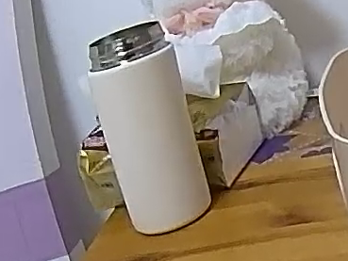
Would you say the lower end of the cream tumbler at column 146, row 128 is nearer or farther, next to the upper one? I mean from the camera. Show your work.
Ends: lower column 172, row 229; upper column 124, row 28
Axis, upper to lower (right, down, forward): x=0.25, y=0.92, z=0.29
Result: farther
